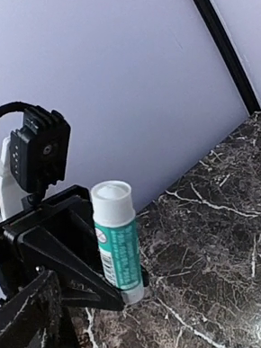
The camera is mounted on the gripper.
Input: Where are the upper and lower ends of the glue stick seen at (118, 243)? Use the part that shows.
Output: (108, 181) and (131, 304)
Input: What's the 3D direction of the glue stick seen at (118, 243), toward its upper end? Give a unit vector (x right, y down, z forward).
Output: x=-0.11, y=-0.91, z=-0.41
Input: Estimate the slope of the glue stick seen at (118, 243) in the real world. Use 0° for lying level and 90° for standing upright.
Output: 63°
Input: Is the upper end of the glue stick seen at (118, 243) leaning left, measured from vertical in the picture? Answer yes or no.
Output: Yes
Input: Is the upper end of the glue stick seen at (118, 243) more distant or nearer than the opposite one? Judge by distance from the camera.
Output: Nearer
